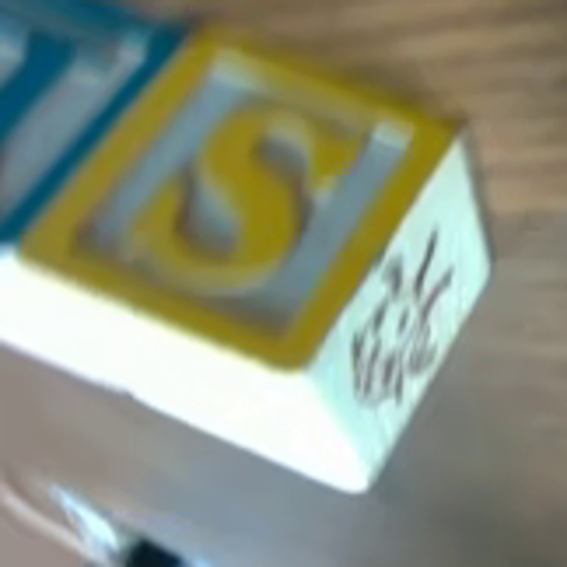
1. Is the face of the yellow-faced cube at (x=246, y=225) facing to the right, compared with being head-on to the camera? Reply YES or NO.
NO
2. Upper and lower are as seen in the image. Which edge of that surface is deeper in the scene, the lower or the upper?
The upper edge
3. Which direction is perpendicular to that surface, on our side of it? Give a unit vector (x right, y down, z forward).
x=-0.22, y=-0.49, z=-0.84
